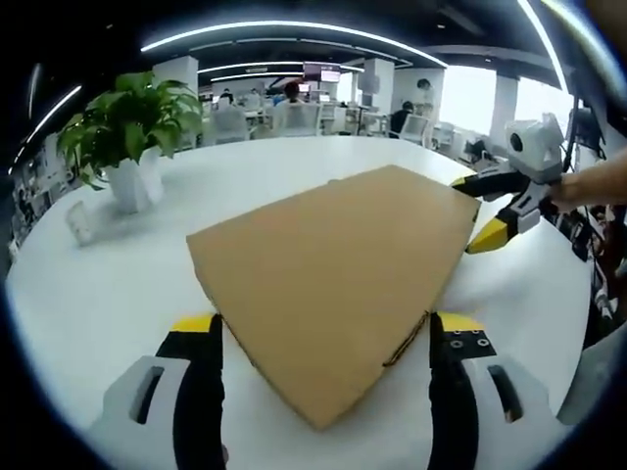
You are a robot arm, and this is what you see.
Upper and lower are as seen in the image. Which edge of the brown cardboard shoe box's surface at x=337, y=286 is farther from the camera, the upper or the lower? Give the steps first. Normal (right, down, forward): x=0.01, y=-0.78, z=-0.62
Result: The upper edge.
